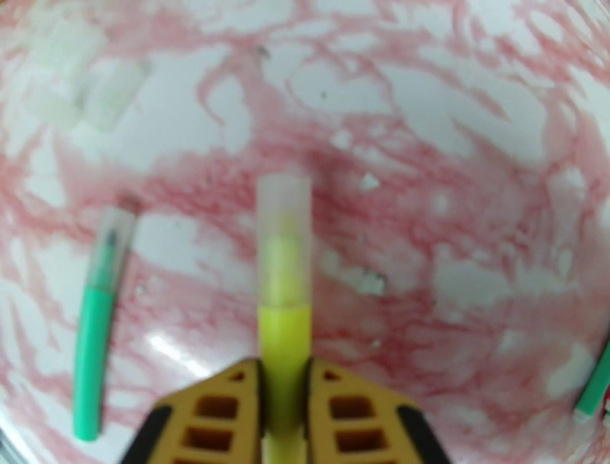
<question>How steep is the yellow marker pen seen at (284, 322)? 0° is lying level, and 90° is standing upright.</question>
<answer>2 degrees.</answer>
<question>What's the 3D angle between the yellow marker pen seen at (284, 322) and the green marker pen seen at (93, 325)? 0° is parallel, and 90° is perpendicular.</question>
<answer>17 degrees.</answer>
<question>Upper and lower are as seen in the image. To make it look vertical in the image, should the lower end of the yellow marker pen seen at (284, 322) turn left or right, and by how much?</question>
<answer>0 degrees.</answer>
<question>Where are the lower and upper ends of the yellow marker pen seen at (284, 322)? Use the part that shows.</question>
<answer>(284, 463) and (285, 174)</answer>
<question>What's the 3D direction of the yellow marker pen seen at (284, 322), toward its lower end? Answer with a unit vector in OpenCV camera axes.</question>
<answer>x=0.00, y=1.00, z=-0.03</answer>
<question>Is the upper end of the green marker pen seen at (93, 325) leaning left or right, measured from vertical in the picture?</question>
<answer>Right.</answer>
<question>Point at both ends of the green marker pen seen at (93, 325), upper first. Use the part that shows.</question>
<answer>(119, 208) and (86, 440)</answer>
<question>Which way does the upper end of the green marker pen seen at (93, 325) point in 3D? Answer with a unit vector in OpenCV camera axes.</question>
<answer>x=0.28, y=-0.96, z=0.07</answer>
